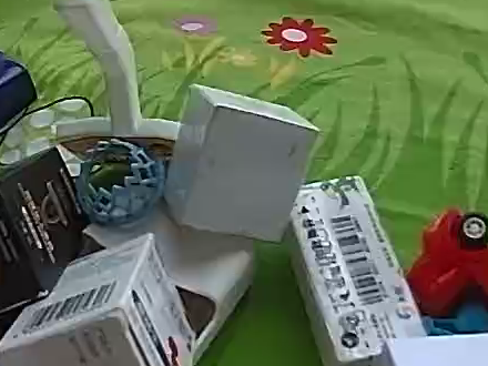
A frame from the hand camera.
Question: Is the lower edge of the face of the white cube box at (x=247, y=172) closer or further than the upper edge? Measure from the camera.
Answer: Further.

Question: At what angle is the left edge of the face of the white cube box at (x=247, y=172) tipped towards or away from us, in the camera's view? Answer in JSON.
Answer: {"direction": "towards", "degrees": 18}

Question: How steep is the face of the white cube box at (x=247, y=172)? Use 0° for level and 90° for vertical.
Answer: 63 degrees.

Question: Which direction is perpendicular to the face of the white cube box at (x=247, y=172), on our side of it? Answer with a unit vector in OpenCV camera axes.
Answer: (0.28, 0.32, -0.91)

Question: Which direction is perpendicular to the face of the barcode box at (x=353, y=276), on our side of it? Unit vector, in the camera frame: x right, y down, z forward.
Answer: (-0.01, -0.63, -0.77)

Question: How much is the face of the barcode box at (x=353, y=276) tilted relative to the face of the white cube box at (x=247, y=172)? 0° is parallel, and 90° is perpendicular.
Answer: 60 degrees.

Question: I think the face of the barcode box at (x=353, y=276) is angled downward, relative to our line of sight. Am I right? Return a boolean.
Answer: False

